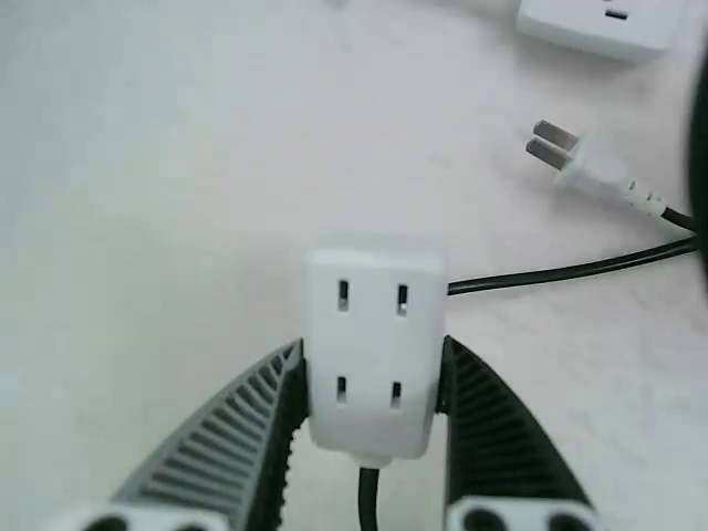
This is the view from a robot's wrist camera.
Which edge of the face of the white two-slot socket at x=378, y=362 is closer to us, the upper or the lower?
upper
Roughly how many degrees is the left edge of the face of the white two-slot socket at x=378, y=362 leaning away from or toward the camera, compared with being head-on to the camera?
7 degrees away
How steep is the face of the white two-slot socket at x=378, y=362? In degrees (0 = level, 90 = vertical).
6 degrees
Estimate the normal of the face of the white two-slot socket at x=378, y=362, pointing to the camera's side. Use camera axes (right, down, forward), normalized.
(-0.15, 0.24, -0.96)
